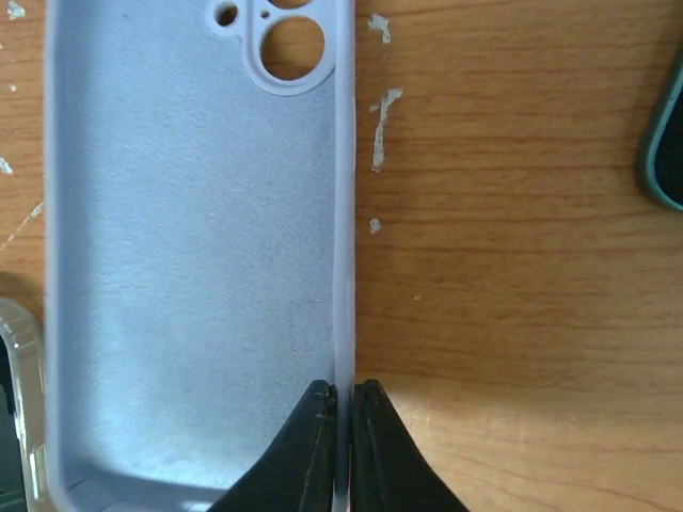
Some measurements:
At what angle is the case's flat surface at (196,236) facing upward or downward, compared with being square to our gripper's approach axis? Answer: 21° up.
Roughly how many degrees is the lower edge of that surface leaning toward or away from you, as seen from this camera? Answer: 5° away.
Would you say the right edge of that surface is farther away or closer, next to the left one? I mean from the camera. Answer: Closer.
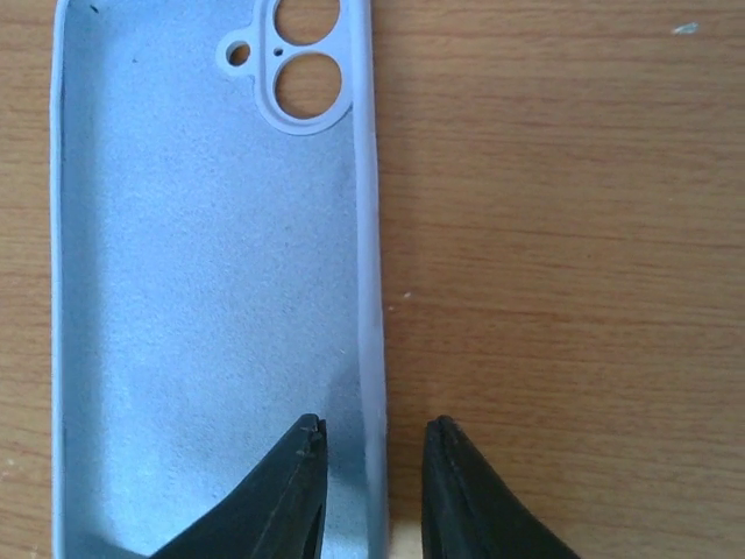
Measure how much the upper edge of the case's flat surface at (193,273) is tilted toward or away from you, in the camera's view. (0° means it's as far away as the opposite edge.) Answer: 2° away.
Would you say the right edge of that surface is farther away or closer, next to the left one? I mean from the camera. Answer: Closer.
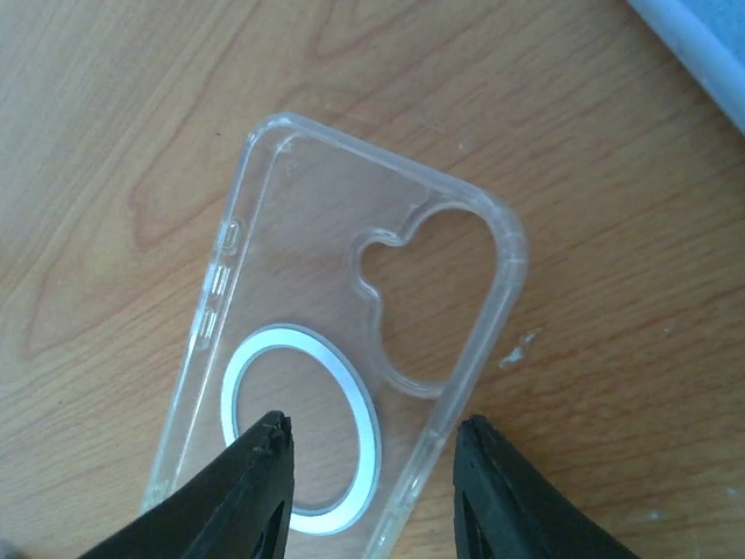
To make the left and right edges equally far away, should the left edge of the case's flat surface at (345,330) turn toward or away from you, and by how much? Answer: Turn it 35° toward me.
